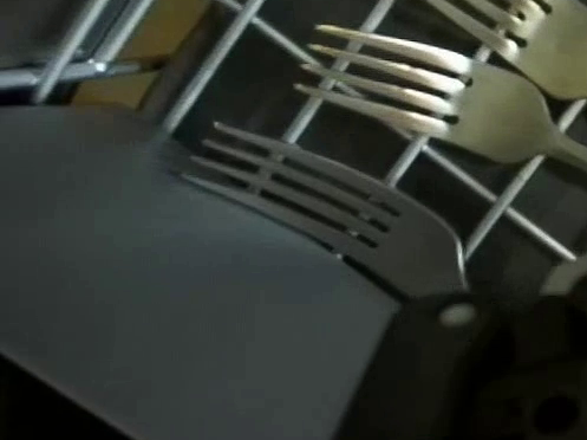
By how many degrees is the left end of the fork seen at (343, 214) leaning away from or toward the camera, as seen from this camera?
17° away from the camera
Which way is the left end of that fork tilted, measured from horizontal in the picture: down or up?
up
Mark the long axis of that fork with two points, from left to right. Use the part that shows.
(204, 138) and (469, 282)
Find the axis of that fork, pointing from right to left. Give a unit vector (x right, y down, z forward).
[-0.80, -0.51, 0.32]
